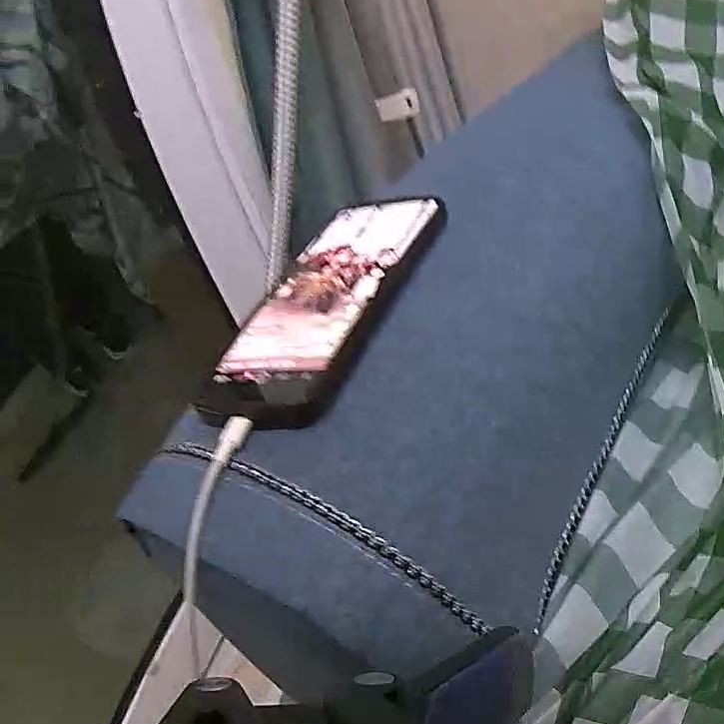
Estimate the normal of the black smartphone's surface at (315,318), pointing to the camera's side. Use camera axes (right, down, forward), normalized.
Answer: [-0.36, -0.75, -0.56]
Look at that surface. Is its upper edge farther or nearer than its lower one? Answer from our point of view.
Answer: Farther
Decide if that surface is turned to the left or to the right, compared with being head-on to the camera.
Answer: To the left
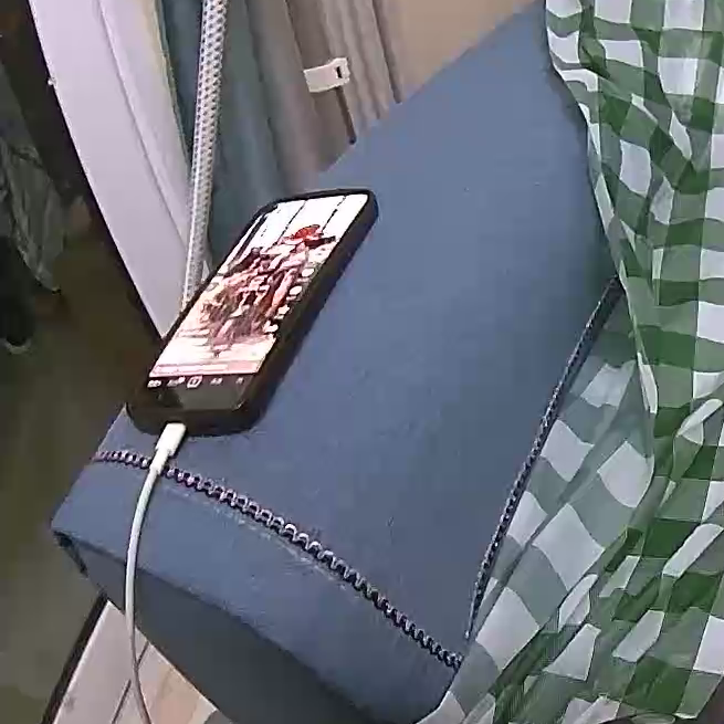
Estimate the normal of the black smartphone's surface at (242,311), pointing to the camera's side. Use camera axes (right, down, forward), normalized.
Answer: [-0.30, -0.74, -0.60]
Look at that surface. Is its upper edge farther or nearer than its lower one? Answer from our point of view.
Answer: Farther
